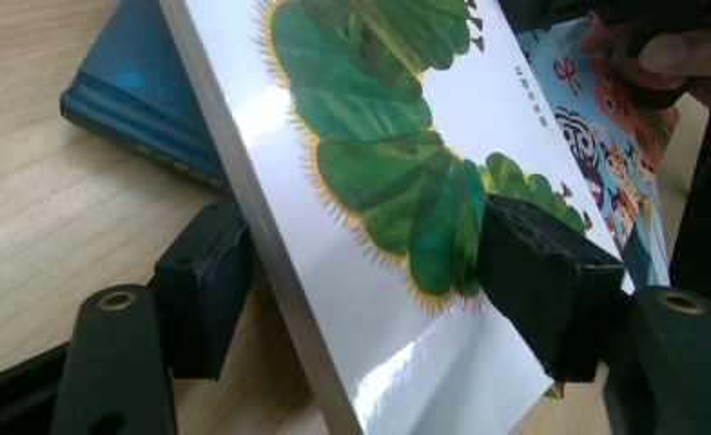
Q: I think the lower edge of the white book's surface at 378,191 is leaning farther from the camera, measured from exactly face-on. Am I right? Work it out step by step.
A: Normal (right, down, forward): (0.54, -0.23, -0.81)
Result: no
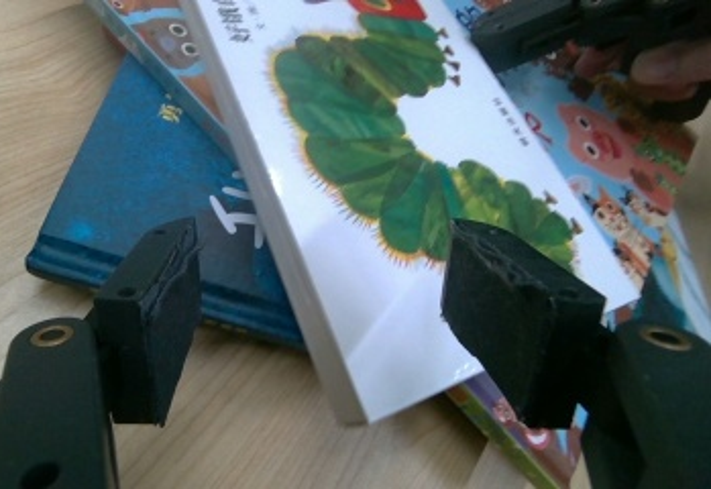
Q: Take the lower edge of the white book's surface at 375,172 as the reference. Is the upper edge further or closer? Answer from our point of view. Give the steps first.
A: Normal (right, down, forward): (0.47, -0.41, -0.79)
Result: further
